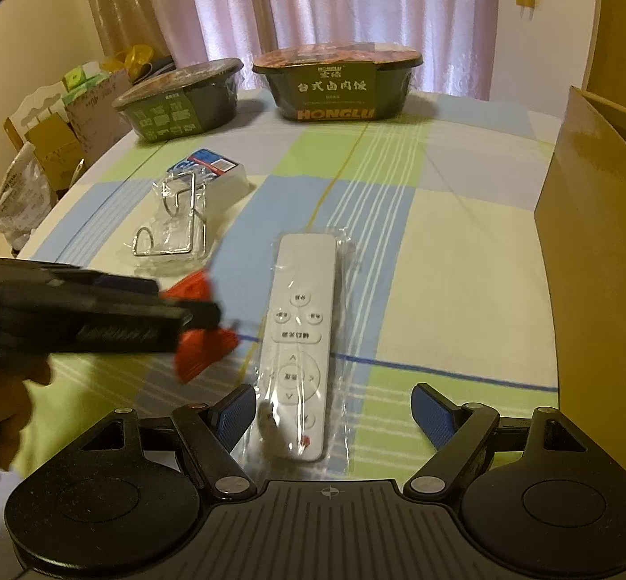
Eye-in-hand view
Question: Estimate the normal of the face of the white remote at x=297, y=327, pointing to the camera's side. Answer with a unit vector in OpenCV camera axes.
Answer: (-0.12, -0.54, -0.83)

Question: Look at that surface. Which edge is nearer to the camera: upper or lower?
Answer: The lower edge.

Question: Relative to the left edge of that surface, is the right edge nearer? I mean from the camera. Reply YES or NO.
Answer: YES

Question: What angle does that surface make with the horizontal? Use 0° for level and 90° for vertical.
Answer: 4°.

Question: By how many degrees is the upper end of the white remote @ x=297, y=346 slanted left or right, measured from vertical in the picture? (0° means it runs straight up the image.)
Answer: Right by 5°.

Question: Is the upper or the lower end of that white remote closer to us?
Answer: The lower end.

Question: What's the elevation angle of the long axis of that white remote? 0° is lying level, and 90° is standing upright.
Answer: 5°.

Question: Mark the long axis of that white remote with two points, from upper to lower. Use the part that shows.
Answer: x=309, y=232 and x=288, y=460

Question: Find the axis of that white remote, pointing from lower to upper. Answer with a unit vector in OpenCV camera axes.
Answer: (0.07, -0.84, 0.53)

